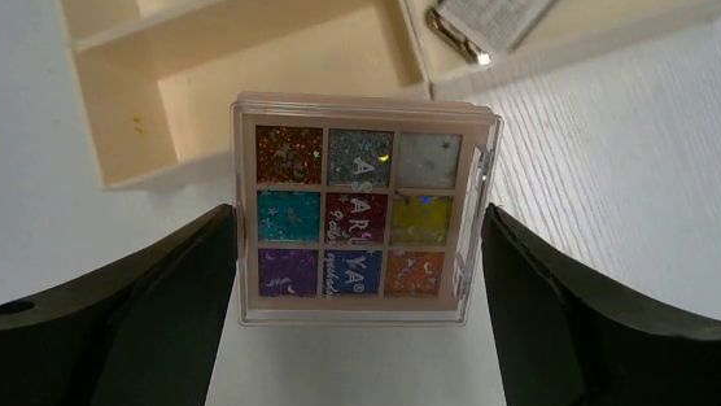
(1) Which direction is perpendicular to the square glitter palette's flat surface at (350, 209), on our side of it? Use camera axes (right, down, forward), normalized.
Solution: (0.05, 0.42, -0.91)
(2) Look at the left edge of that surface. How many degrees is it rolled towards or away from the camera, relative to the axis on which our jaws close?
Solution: 6 degrees towards
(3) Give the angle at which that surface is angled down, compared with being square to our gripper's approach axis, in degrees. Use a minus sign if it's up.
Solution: -31
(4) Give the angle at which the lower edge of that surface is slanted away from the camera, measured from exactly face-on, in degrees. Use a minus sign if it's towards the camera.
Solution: 25
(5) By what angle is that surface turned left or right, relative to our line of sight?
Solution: 2 degrees right
